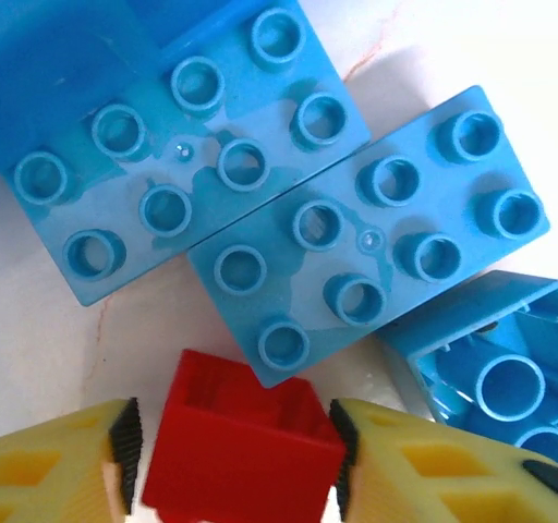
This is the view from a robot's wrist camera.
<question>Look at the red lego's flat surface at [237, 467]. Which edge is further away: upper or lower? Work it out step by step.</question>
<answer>Normal (right, down, forward): (0.10, 0.13, -0.99)
Result: lower</answer>
